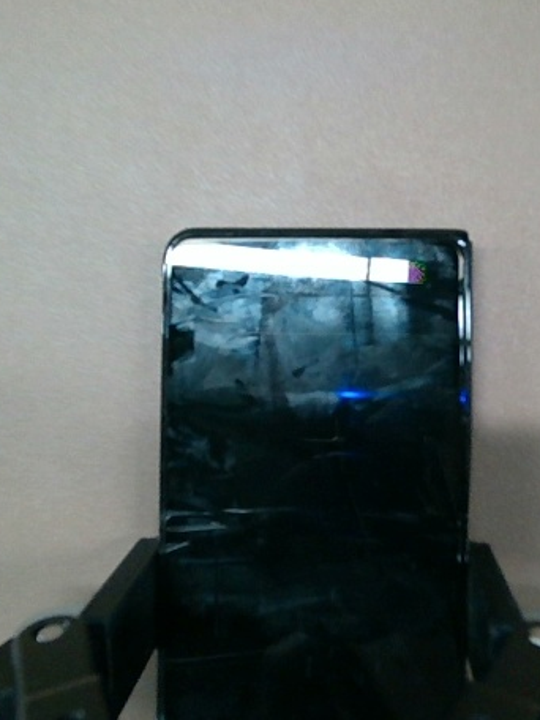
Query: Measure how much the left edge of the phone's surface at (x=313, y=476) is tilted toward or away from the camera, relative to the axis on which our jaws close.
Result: Away by 1°
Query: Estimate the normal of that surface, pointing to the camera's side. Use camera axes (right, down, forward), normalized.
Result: [-0.15, 0.00, -0.99]
